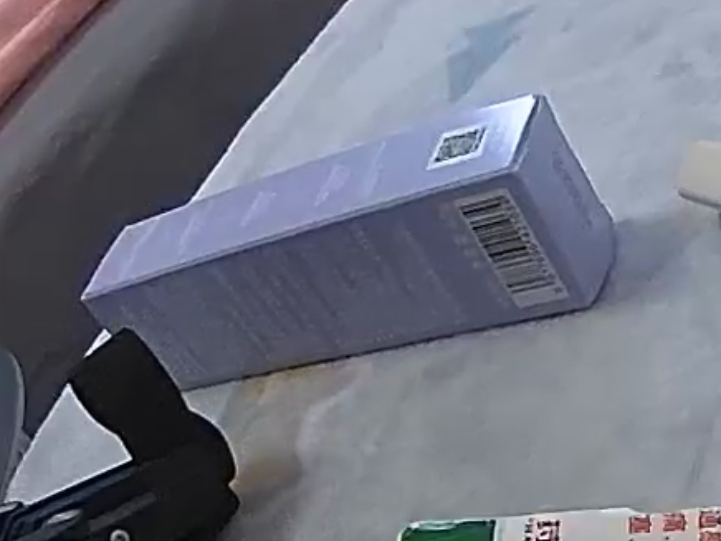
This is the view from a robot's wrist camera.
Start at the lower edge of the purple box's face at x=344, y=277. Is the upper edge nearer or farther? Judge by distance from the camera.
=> nearer
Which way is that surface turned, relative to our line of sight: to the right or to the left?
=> left
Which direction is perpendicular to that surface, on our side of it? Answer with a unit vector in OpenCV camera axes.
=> x=-0.32, y=0.66, z=-0.67
